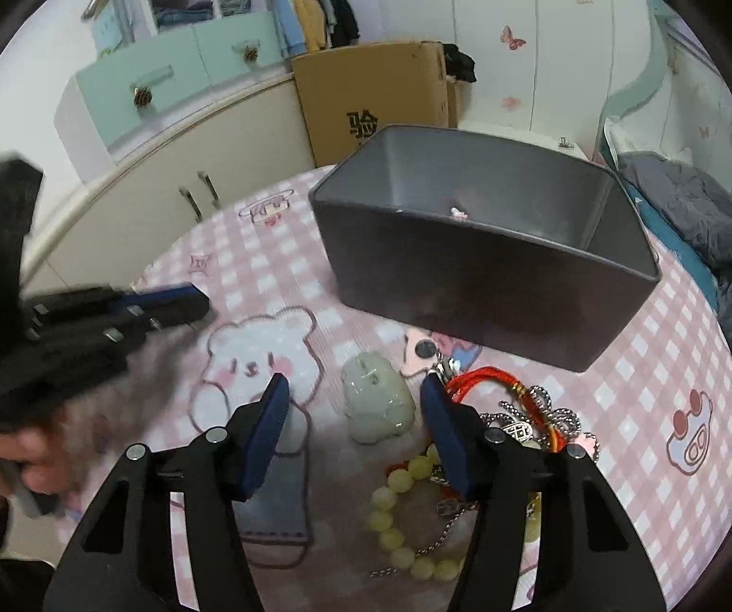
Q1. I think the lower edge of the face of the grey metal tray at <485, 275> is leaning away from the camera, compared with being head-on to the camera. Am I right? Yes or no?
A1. yes

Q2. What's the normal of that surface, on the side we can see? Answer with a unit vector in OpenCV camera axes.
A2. x=-0.41, y=0.75, z=-0.52

